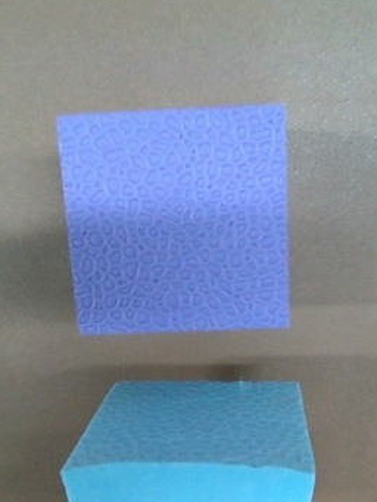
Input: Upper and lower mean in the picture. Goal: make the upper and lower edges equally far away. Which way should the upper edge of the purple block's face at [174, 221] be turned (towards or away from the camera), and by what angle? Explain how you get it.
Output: Normal (right, down, forward): x=-0.10, y=0.12, z=-0.99
Result: Turn it away from the camera by 4 degrees
